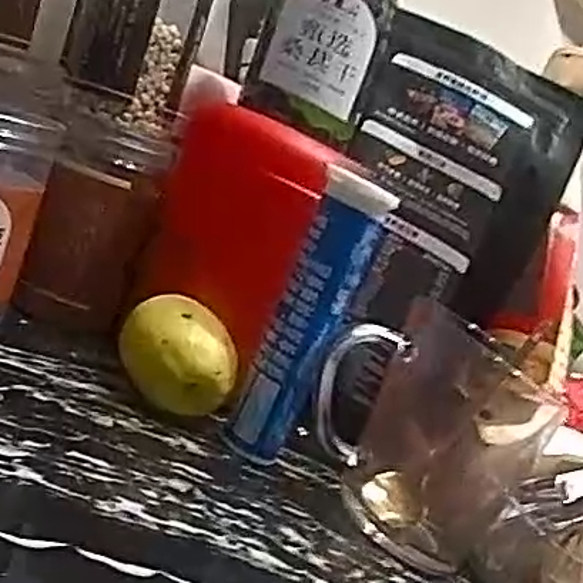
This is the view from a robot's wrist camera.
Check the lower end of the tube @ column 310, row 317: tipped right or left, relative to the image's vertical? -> Left
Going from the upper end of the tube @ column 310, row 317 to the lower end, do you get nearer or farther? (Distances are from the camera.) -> Farther
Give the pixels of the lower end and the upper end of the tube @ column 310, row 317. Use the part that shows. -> column 245, row 452 and column 367, row 180
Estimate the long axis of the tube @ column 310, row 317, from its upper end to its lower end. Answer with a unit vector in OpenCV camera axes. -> x=-0.44, y=0.89, z=0.12
